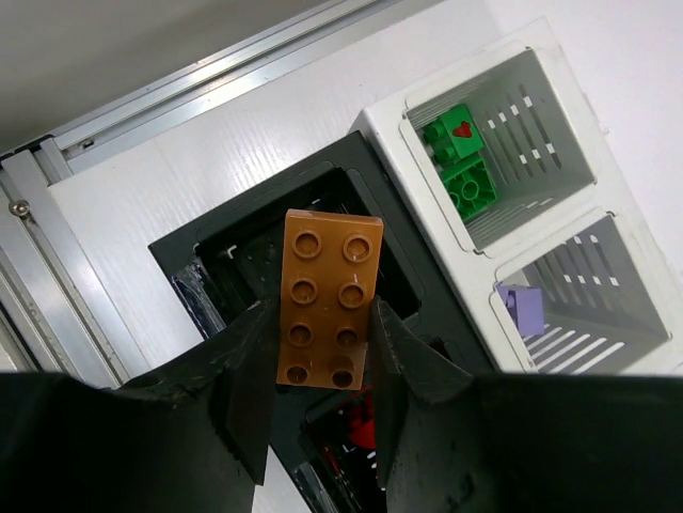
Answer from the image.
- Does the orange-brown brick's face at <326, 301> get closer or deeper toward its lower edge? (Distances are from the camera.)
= deeper
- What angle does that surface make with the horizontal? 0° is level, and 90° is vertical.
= 17 degrees
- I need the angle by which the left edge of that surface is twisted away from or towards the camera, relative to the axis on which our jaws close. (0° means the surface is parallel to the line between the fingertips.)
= 2 degrees towards
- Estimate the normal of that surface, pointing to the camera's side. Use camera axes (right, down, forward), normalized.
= x=0.02, y=0.26, z=-0.97
